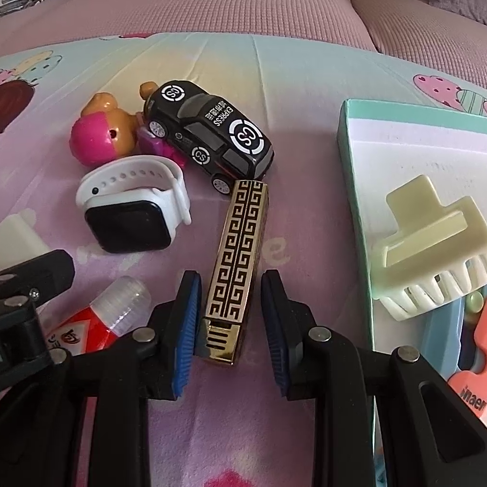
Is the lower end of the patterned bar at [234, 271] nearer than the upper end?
yes

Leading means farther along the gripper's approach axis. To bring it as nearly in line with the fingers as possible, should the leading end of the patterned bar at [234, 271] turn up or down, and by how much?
turn it down by 48°

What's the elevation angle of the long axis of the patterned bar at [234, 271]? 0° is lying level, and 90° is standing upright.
7°

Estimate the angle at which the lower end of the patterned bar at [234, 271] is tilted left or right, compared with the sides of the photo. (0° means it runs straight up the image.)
left by 13°

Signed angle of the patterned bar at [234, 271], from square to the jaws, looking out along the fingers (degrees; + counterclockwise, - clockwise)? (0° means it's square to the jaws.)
-17

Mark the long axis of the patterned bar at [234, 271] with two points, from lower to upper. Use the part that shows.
[213, 361] and [254, 180]

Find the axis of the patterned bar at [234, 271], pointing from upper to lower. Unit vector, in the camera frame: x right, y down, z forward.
(-0.20, 0.92, -0.34)

